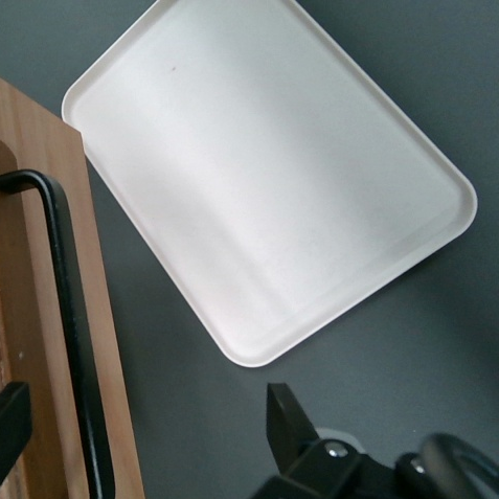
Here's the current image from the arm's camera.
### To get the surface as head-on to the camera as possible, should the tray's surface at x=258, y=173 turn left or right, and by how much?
turn it 6 deg right

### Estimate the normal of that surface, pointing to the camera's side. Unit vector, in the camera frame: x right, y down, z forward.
[-0.13, -0.04, -0.99]

